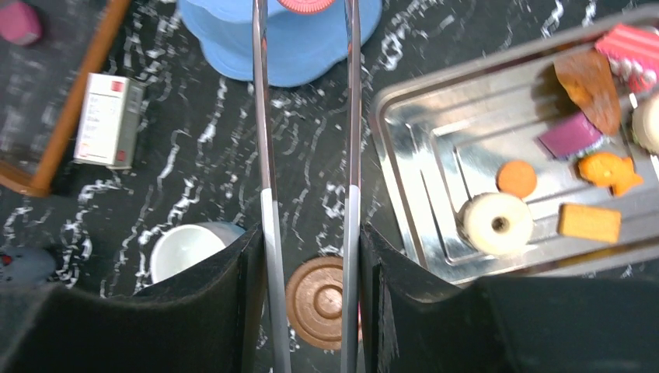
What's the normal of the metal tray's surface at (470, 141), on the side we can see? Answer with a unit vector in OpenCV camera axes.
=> (-0.14, -0.04, -0.99)
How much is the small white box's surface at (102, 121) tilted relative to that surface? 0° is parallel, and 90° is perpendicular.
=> 0°
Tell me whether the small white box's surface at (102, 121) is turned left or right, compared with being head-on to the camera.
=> left
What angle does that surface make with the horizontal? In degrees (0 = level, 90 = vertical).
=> 0°
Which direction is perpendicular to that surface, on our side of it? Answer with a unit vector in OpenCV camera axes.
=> (-0.14, -0.04, -0.99)
